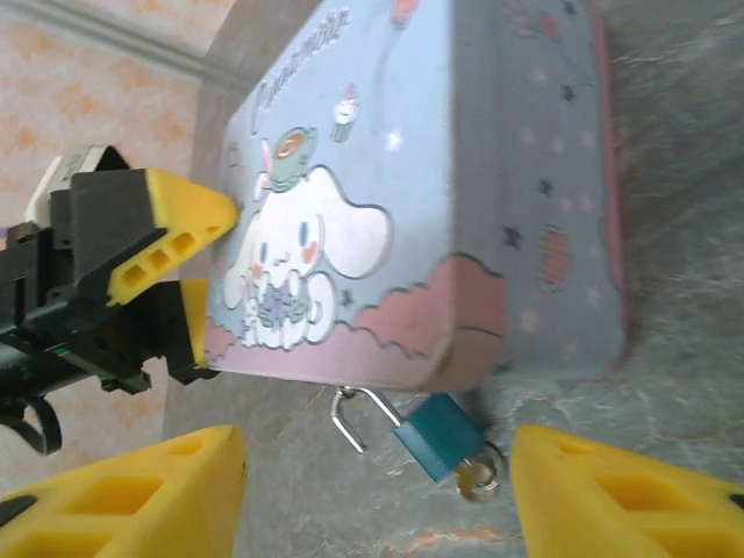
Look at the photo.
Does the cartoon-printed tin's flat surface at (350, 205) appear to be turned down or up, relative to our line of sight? up
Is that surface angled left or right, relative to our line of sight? left
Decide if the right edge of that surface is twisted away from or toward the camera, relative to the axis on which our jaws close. toward the camera
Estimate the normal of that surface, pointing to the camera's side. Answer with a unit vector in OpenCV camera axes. x=-0.82, y=-0.11, z=-0.56
